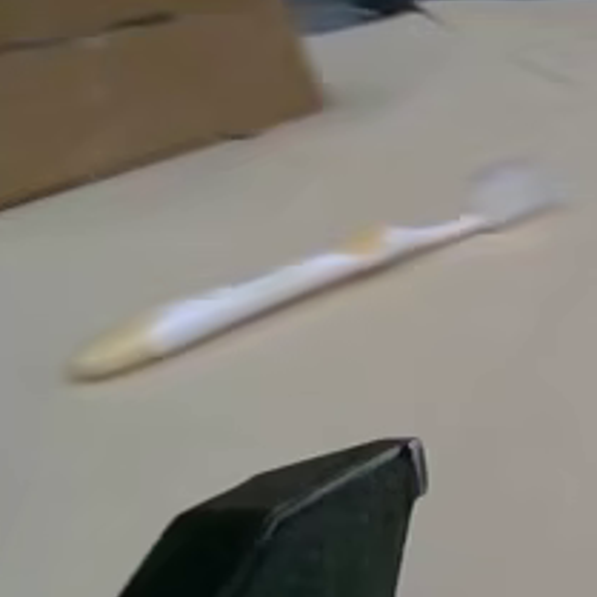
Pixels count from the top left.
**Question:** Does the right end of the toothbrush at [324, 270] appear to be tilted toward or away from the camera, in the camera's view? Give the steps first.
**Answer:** Ends: right [554, 185]; left [67, 368]
Axis, left to right (right, down, forward): (0.80, -0.34, 0.50)
Result: Away.

